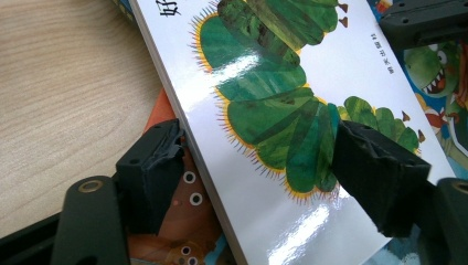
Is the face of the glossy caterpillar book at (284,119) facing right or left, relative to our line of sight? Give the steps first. Normal (right, down, forward): x=0.33, y=-0.21, z=-0.92
Result: Right.
